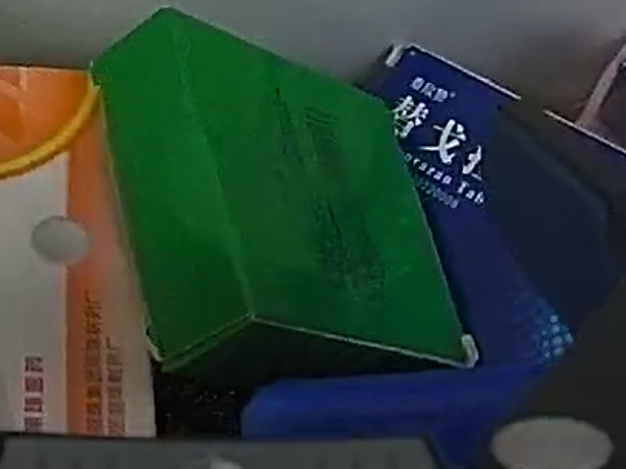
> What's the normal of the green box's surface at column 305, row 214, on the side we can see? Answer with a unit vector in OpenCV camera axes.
(0.61, -0.56, -0.56)
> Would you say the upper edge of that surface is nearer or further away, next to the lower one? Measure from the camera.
Further away.
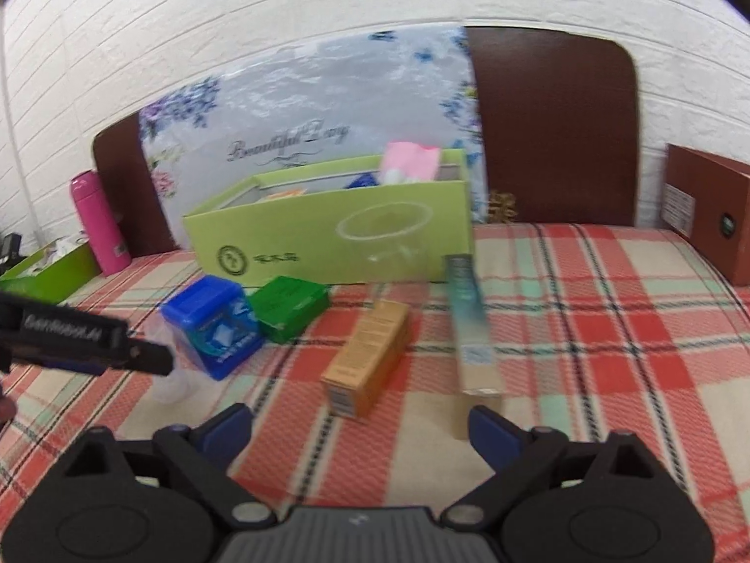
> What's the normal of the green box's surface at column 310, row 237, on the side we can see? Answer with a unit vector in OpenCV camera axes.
(-0.21, 0.53, -0.82)
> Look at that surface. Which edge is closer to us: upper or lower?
Upper.
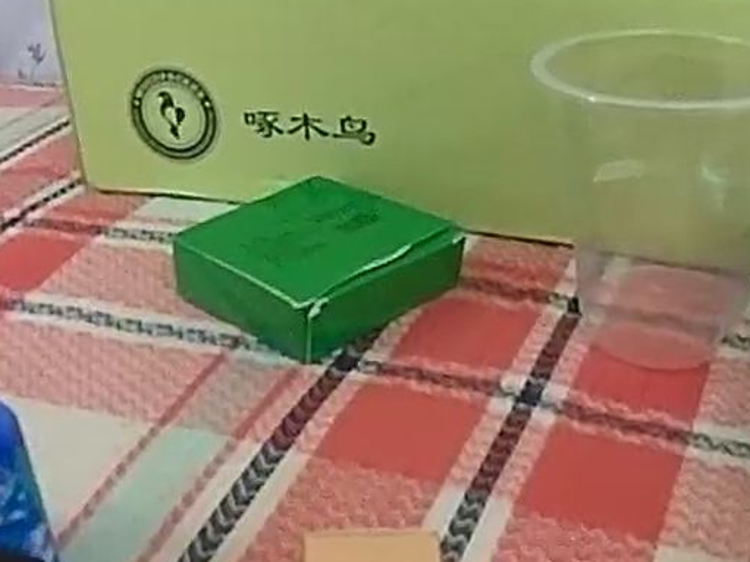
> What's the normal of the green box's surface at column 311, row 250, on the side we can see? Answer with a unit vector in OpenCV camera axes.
(-0.06, -0.87, -0.48)
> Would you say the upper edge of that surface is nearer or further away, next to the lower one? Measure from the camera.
Further away.
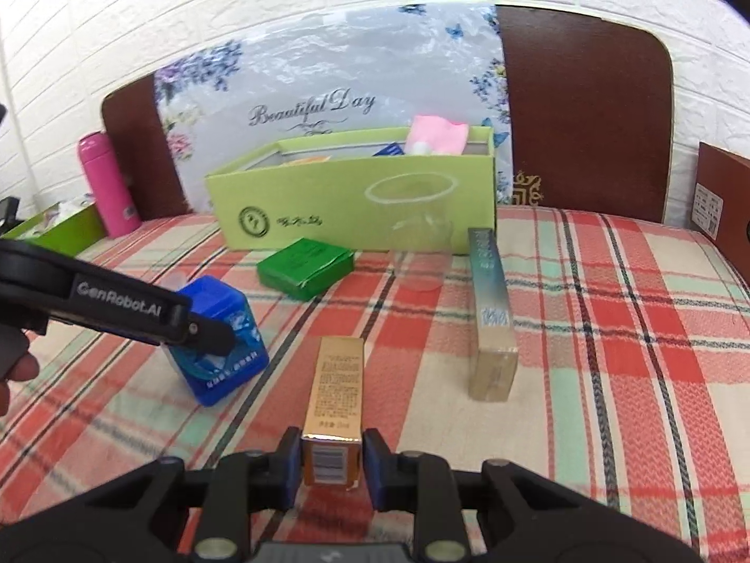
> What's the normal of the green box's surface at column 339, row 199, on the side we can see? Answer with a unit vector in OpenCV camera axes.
(-0.27, 0.55, -0.79)
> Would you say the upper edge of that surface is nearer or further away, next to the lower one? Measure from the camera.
Nearer.
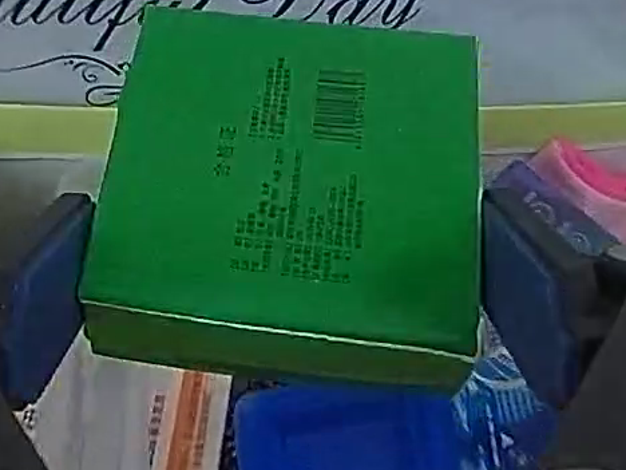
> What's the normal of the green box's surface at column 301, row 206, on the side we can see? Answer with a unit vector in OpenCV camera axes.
(0.06, -0.47, -0.88)
